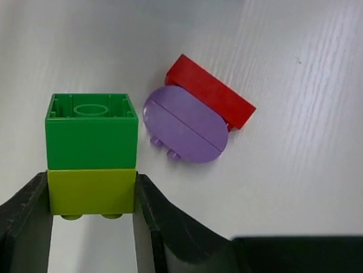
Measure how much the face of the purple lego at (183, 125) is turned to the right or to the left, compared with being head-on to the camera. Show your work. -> Normal (right, down, forward): (0.09, -0.04, -1.00)
Result: To the right by 6°.
